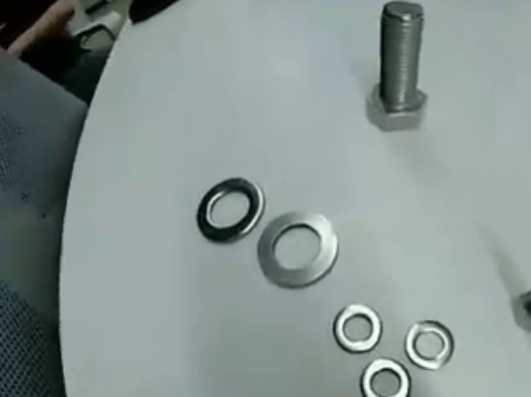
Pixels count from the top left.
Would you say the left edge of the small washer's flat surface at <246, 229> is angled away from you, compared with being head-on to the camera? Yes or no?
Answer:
Yes
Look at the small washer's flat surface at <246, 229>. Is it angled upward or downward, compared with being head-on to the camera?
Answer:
Up
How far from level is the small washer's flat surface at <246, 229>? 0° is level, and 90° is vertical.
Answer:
1°
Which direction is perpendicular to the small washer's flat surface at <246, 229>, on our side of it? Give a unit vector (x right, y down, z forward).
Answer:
[-0.29, -0.57, -0.77]
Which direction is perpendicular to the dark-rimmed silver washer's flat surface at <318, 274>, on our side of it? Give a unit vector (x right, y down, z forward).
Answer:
[-0.31, -0.56, -0.77]
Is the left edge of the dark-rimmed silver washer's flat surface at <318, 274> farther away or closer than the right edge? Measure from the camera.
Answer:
Farther away
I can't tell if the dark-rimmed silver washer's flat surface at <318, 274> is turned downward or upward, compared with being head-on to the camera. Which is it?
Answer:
Up
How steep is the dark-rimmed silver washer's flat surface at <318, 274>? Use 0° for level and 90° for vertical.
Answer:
2°
